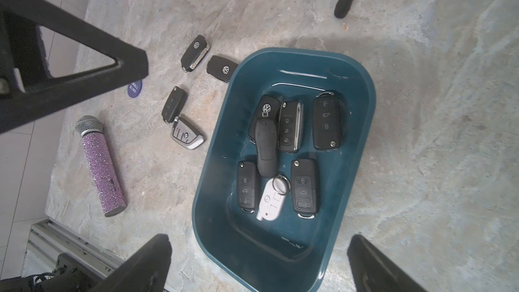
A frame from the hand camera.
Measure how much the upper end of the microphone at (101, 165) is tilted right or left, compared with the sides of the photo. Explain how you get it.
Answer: Ends: upper (86, 115); lower (116, 214)
Result: 17 degrees left
